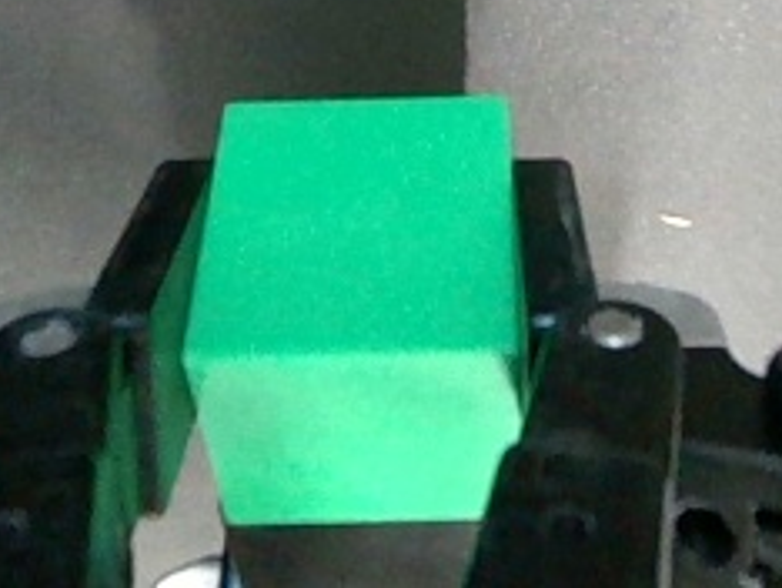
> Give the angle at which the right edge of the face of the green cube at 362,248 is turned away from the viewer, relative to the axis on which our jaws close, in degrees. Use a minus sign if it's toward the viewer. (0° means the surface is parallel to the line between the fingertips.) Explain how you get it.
Normal (right, down, forward): (-0.06, -0.53, -0.84)
Line between the fingertips: (1.00, -0.01, -0.05)
Result: -1
